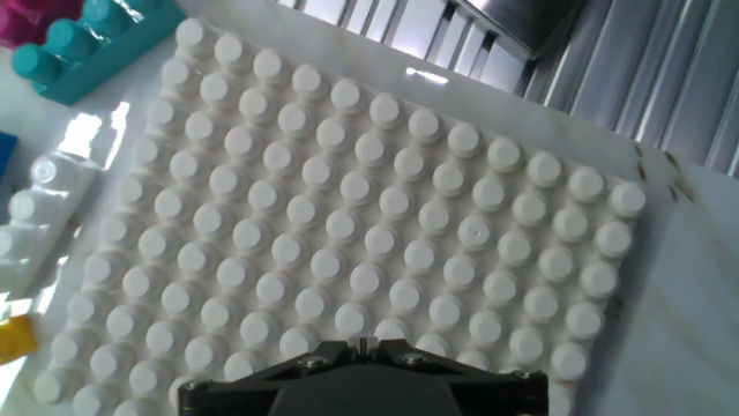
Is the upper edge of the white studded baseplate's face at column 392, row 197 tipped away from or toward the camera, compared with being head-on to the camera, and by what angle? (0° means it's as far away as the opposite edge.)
5° away.
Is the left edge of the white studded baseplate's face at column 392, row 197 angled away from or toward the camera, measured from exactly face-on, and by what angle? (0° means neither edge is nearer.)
0°.
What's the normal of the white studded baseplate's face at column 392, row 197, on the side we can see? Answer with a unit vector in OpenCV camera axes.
x=-0.04, y=-0.06, z=-1.00
